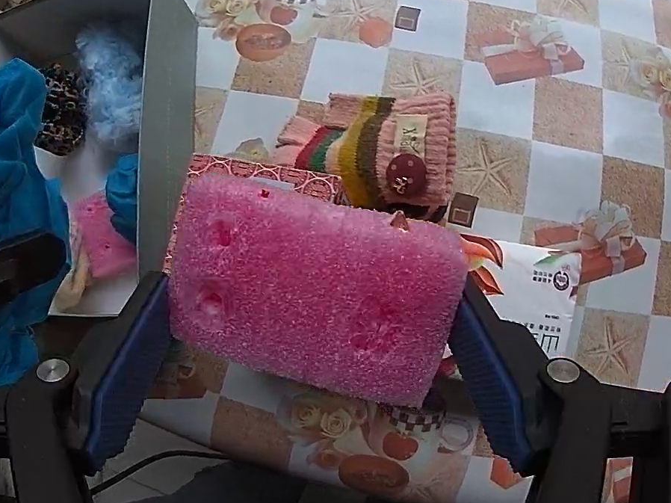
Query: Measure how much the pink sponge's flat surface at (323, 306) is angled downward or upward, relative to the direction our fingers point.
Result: Up by 14 deg
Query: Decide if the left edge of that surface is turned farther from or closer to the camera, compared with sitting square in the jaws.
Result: Farther
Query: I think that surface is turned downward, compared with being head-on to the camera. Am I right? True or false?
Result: True
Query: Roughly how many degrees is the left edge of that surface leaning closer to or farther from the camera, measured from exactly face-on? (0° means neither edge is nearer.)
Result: Farther by 6 deg
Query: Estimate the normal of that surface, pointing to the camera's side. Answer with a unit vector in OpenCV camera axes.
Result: x=-0.08, y=0.22, z=-0.97
